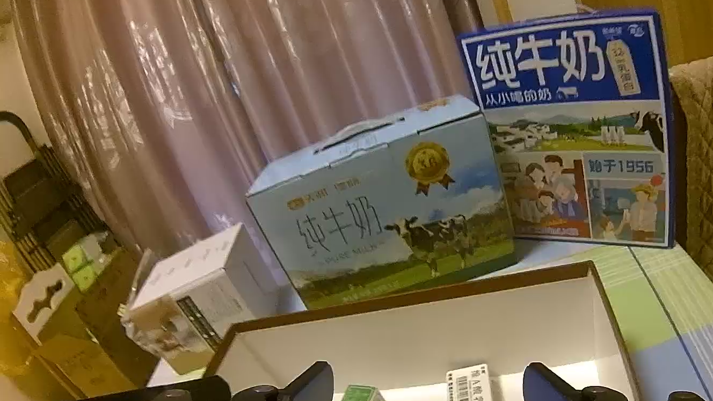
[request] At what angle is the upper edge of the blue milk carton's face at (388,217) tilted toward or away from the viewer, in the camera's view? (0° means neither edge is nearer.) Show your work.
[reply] Normal (right, down, forward): [-0.03, 0.39, -0.92]
Result: 25 deg toward
